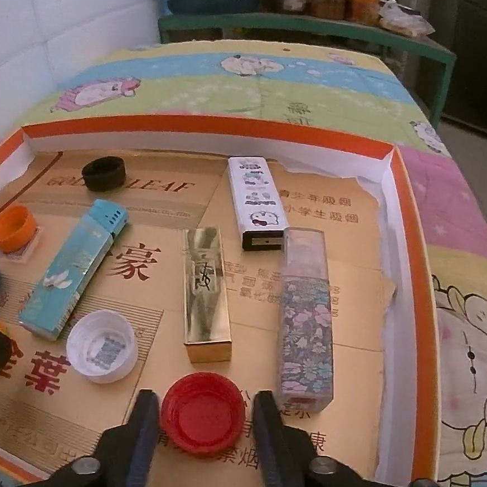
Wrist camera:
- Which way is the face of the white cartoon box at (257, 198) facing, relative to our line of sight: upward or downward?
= up
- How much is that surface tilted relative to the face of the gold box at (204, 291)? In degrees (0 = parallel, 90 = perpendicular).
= 7 degrees
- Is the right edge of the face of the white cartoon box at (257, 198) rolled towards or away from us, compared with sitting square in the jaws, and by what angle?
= towards by 3 degrees
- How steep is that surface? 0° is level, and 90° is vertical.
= 3 degrees
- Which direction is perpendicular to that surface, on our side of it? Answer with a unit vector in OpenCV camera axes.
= [0.03, -0.73, -0.68]
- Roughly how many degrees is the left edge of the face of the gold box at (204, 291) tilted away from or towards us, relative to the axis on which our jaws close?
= away by 7 degrees
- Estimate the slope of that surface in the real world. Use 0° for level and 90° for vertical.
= 4 degrees
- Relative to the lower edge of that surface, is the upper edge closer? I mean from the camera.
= no
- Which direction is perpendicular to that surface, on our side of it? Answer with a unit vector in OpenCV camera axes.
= [-0.04, -0.66, -0.75]
